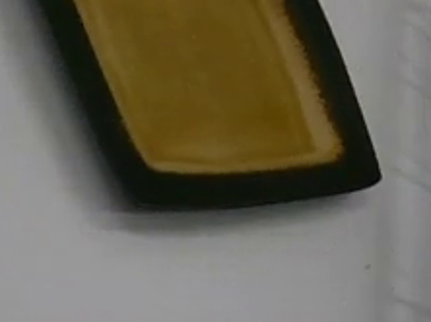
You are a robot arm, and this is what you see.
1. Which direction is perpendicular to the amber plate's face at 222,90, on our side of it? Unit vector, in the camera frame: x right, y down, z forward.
(0.49, -0.52, -0.70)
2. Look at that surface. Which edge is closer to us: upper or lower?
lower
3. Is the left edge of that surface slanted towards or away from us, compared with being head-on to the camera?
towards
